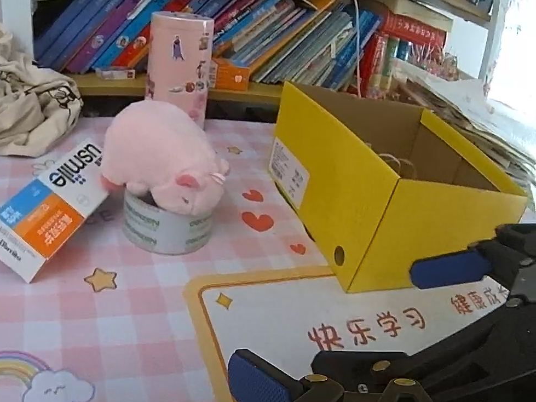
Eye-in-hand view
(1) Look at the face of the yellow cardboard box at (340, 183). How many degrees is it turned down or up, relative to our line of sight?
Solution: 2° up.
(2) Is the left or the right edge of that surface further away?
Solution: Left.
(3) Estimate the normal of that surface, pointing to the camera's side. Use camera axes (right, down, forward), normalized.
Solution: [-0.90, 0.00, -0.43]
